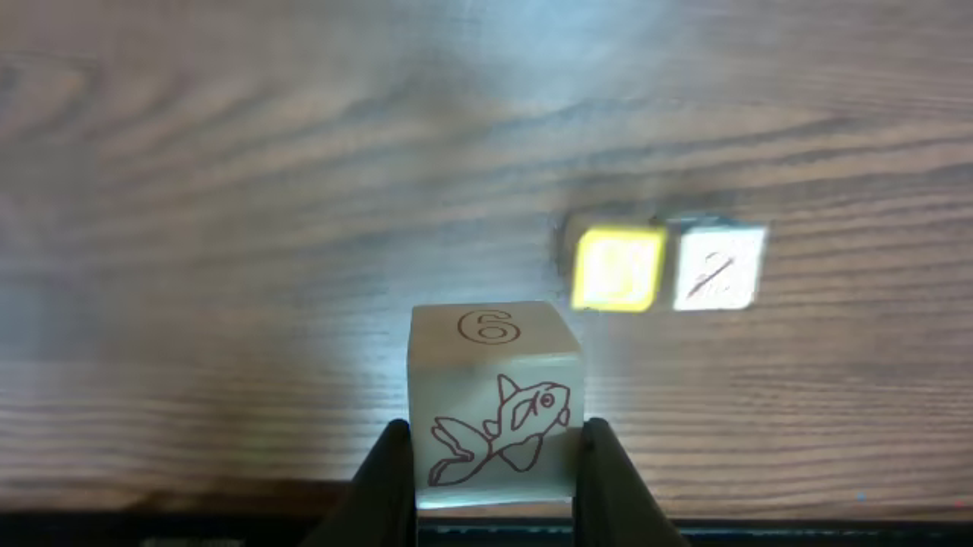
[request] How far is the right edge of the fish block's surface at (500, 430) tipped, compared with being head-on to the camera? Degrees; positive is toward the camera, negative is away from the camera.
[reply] -5
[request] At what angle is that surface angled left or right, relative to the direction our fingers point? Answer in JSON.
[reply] {"direction": "right", "degrees": 3}
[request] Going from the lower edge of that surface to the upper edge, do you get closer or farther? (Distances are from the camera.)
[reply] Closer
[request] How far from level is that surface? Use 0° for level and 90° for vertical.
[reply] 7 degrees
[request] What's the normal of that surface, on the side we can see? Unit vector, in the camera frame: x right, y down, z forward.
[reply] [0.05, 0.19, -0.98]
